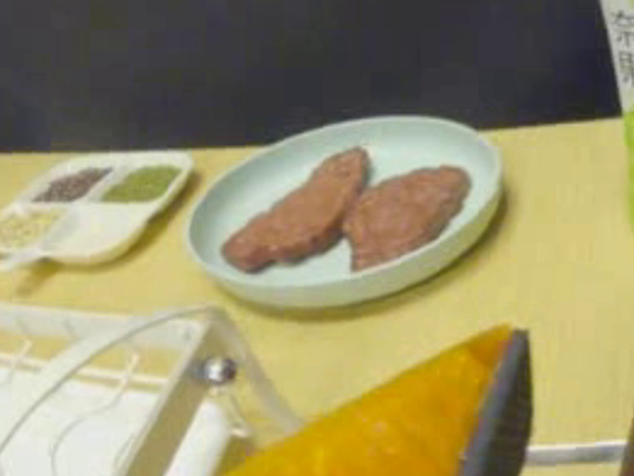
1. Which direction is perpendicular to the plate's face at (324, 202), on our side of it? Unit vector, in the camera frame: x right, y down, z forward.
(-0.31, -0.79, -0.52)
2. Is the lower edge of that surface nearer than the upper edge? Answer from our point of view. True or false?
true
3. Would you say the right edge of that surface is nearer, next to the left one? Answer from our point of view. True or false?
true
